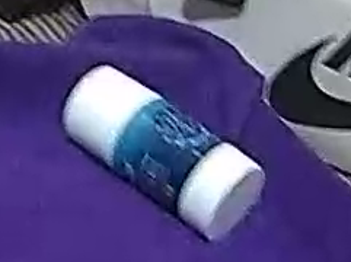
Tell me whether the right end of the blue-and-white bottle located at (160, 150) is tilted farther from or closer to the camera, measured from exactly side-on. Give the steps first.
Ends: right (243, 219); left (74, 84)
Axis, left to right (right, down, forward): (0.73, 0.56, -0.39)
Result: closer
